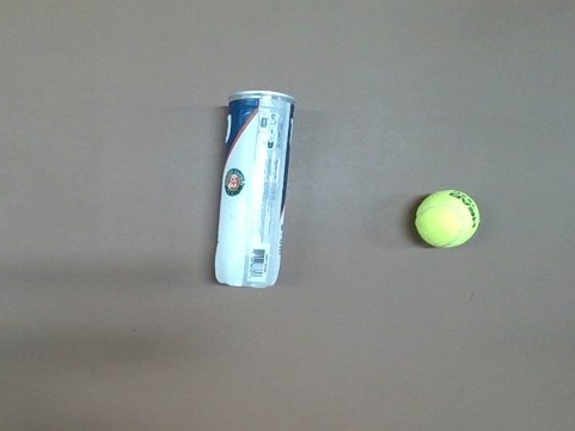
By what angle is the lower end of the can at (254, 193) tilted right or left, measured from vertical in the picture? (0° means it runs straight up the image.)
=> Left by 5°
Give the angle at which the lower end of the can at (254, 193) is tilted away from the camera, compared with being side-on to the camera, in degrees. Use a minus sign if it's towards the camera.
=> -3
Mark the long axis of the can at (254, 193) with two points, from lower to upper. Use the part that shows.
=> (246, 287) and (263, 91)
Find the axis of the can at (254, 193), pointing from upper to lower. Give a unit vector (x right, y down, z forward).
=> x=-0.08, y=1.00, z=0.00
